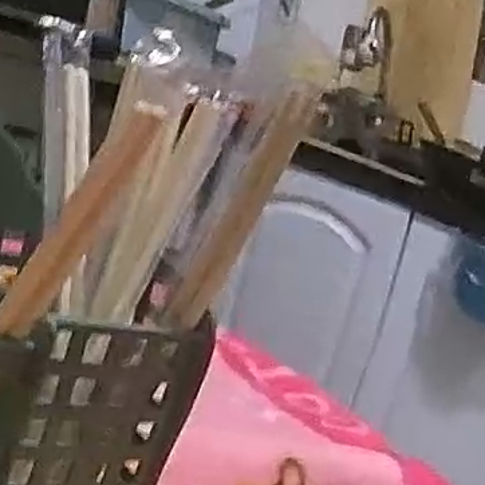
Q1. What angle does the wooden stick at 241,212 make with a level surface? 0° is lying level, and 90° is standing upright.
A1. 74°

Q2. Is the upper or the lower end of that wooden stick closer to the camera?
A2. The upper end

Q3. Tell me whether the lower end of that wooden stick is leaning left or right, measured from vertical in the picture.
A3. Left

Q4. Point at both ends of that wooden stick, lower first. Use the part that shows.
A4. 173,328 and 303,95

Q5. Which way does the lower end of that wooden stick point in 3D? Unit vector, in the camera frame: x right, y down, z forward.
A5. (-0.52, 0.82, 0.25)

